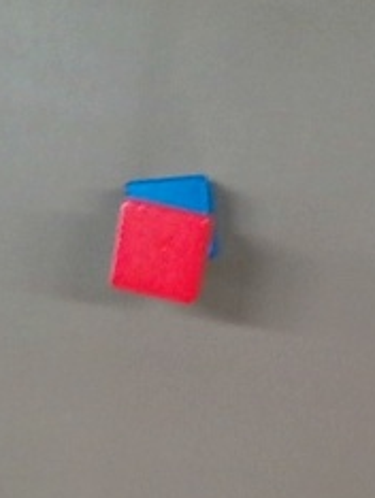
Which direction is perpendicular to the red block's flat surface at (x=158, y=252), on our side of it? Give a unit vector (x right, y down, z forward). (-0.12, 0.04, -0.99)
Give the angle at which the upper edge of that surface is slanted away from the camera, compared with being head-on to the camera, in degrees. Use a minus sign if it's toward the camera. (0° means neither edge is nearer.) -2
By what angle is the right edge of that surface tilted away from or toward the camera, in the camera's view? toward the camera by 9 degrees
